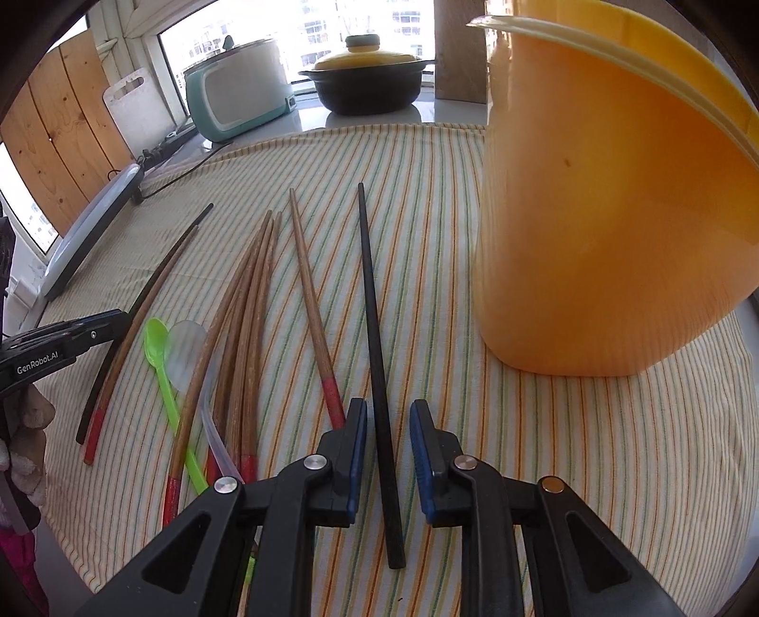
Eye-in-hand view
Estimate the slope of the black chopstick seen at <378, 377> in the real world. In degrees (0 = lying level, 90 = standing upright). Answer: 0 deg
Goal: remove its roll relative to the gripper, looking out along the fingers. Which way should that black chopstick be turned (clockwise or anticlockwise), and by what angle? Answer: Turn it 8 deg clockwise
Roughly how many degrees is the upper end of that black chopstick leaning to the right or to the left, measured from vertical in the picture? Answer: 6 deg left
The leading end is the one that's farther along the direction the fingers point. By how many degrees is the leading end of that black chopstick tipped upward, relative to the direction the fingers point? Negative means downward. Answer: 45
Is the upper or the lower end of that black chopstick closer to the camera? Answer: Lower
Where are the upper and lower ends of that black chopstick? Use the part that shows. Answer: <360, 183> and <398, 569>
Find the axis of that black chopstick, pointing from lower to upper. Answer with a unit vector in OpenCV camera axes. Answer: x=-0.09, y=-0.83, z=0.55
